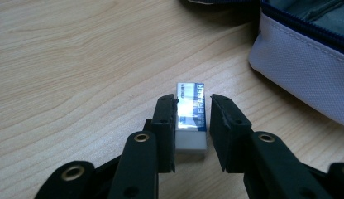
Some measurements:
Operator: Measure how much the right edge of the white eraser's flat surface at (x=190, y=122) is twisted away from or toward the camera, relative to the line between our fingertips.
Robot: Toward by 2°
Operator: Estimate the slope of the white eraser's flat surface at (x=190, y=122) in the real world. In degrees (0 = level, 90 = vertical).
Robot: 2°
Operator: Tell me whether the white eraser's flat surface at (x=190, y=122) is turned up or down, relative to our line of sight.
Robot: Up
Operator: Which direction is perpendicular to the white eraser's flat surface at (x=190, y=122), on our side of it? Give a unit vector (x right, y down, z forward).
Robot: x=-0.05, y=-0.50, z=-0.87
